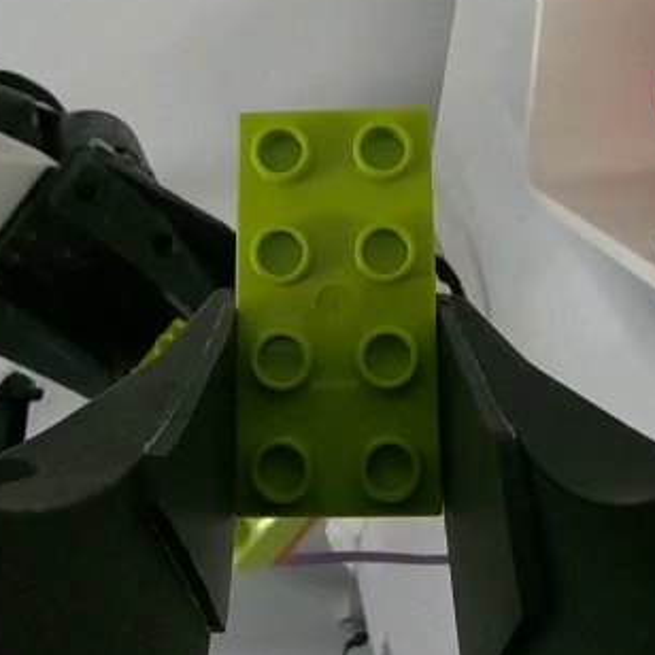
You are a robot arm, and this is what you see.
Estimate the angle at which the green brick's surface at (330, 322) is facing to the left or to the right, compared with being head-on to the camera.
to the left by 4°
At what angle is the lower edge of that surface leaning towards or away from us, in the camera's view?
towards us by 1°
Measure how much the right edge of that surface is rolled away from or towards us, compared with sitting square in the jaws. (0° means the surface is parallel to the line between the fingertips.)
towards us by 2°
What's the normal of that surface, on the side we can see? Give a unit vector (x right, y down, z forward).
[-0.07, -0.01, -1.00]
